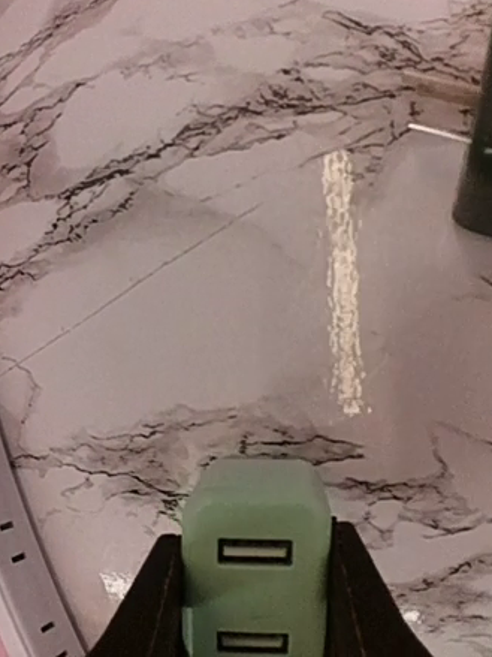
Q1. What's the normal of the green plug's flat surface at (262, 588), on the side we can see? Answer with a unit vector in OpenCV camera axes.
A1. [-0.12, -0.08, -0.99]

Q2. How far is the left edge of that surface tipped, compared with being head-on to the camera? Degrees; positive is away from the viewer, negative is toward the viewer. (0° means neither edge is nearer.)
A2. 6

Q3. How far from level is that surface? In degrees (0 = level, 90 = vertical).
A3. 10 degrees

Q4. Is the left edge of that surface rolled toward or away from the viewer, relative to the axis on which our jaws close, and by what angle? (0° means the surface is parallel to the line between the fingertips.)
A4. away by 8 degrees

